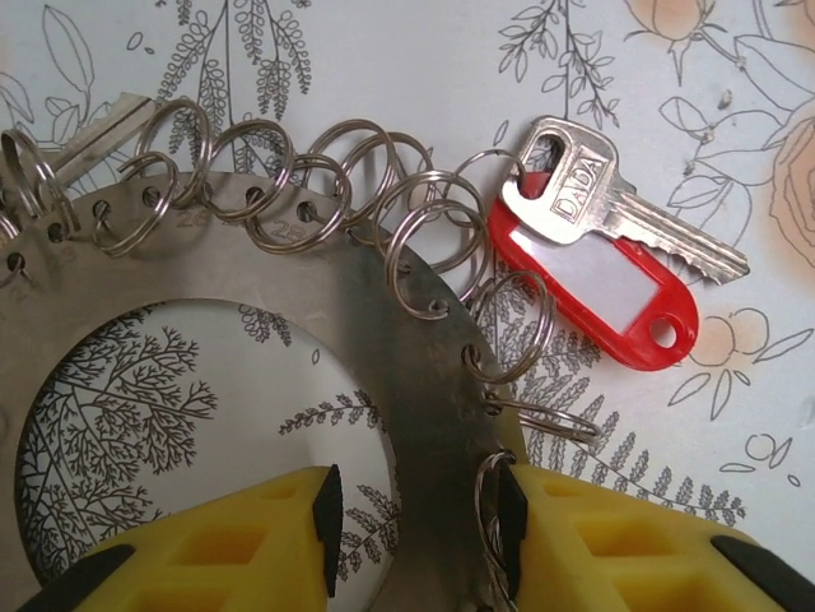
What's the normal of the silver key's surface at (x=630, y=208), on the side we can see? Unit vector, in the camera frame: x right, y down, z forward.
x=-0.01, y=-0.02, z=-1.00

